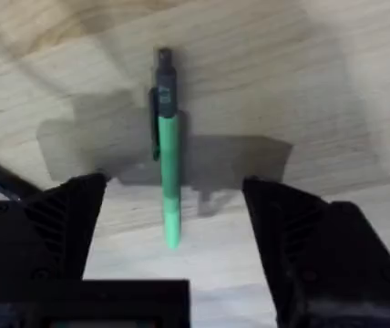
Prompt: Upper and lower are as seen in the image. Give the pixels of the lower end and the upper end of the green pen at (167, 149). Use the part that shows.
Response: (173, 248) and (161, 48)

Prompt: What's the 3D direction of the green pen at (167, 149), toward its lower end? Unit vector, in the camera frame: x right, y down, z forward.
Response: (0.00, 0.78, 0.63)

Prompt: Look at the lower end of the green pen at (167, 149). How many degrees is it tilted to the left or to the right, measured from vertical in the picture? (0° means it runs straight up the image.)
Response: To the right by 3 degrees.

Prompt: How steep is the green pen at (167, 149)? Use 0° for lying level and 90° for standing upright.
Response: 2 degrees.

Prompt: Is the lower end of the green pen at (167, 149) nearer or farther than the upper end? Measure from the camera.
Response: Farther.

